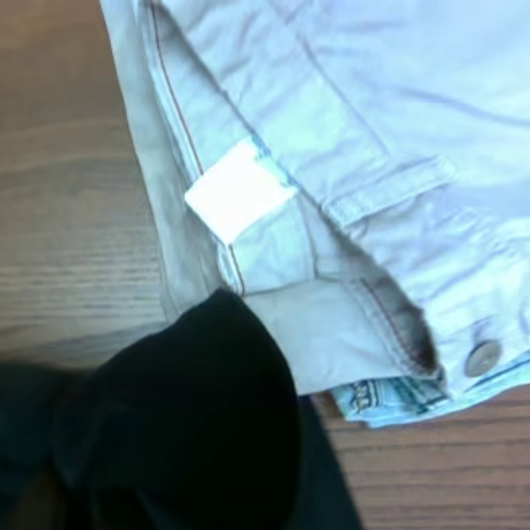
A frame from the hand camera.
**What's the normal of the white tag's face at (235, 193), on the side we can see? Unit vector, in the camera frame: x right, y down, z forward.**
[-0.10, -0.27, -0.96]

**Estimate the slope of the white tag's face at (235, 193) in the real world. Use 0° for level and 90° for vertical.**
15 degrees.

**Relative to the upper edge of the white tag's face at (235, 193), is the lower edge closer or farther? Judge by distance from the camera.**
Closer.

